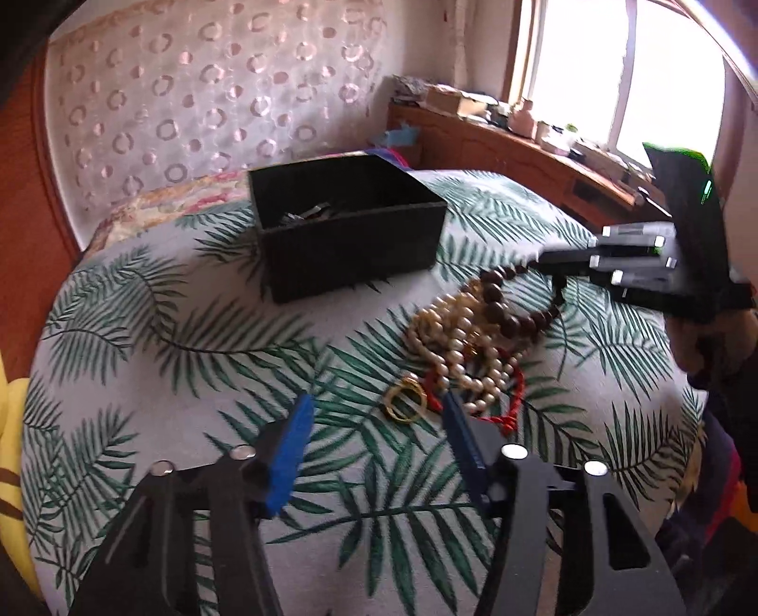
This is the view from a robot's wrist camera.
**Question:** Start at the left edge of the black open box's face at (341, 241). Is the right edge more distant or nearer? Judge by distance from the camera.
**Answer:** more distant

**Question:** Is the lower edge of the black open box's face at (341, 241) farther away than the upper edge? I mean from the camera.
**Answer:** yes

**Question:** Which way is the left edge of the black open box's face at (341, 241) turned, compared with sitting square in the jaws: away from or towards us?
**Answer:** towards us

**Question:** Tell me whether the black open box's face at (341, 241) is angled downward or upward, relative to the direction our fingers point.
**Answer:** downward

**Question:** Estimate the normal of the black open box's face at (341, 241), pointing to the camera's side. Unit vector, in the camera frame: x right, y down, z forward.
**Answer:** (0.42, 0.68, -0.61)

